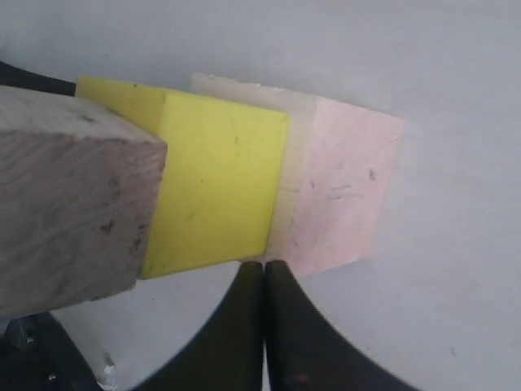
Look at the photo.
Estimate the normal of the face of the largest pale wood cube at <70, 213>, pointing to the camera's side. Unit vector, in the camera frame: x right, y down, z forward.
[0.67, 0.23, -0.70]
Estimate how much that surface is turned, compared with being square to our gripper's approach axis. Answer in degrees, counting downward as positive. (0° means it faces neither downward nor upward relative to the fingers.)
-6
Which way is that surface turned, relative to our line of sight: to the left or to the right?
right
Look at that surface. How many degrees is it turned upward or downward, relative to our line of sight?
16 degrees down
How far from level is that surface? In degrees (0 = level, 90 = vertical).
86 degrees
